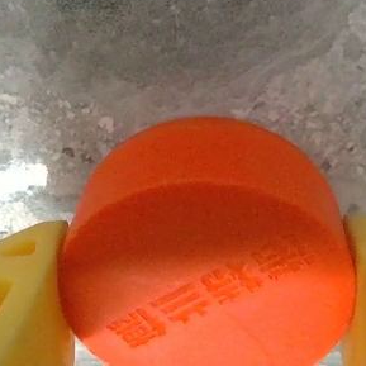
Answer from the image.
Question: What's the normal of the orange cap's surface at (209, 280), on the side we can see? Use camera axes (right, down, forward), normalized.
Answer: x=-0.04, y=0.59, z=-0.81

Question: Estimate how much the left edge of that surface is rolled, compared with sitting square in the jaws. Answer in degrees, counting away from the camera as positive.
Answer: 1

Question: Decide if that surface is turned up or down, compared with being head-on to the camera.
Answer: down

